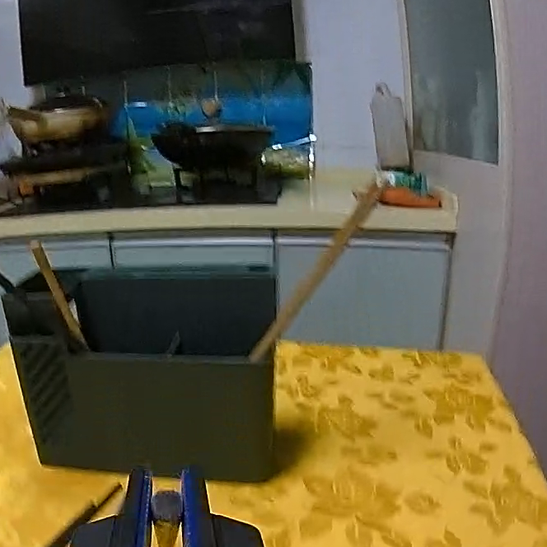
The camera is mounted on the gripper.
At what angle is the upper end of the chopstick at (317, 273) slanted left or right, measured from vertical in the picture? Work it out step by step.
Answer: Ends: upper (381, 183); lower (251, 362)
Result: 36 degrees right
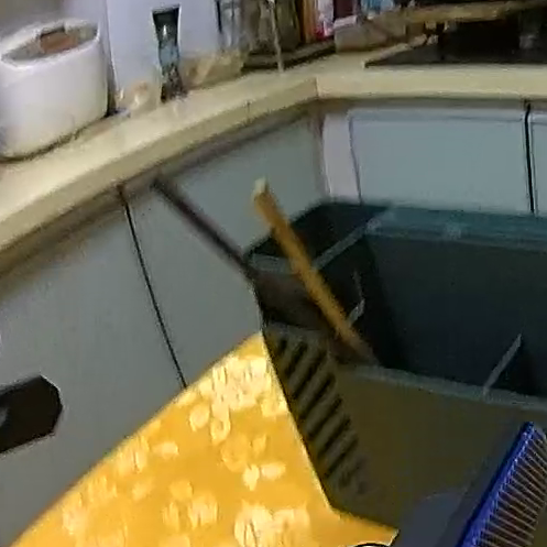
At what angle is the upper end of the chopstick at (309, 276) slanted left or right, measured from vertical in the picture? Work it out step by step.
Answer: Ends: upper (254, 183); lower (370, 366)
Result: 32 degrees left
